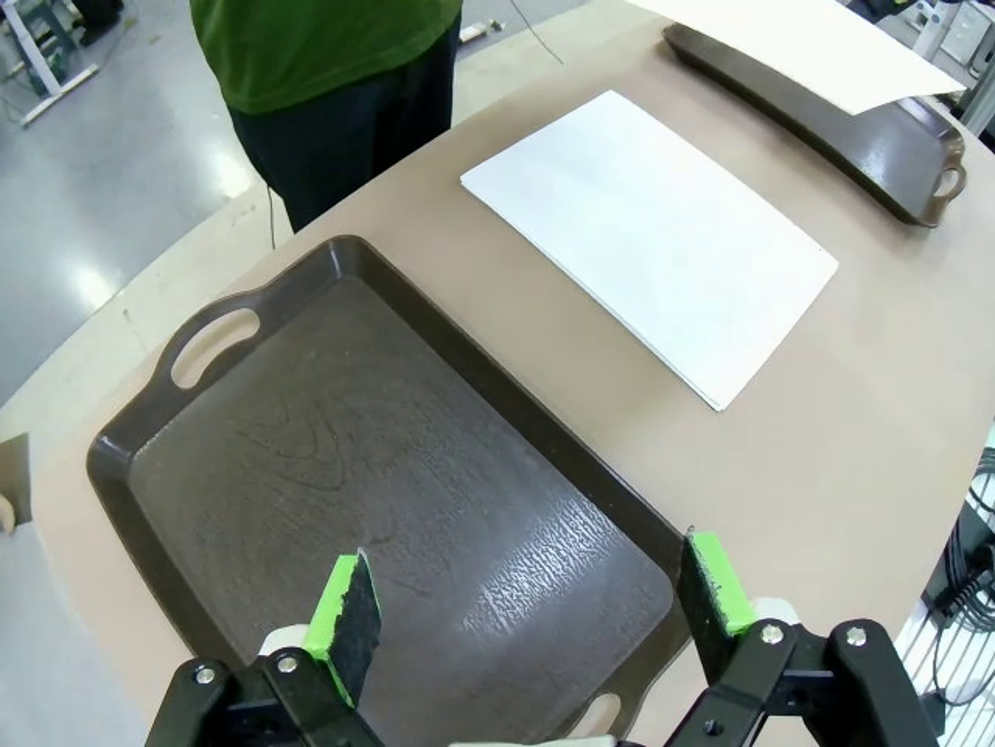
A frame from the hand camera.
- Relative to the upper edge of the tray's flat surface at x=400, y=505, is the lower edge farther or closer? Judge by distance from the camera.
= Closer
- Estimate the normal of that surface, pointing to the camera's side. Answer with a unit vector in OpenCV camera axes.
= x=0.03, y=-0.41, z=-0.91
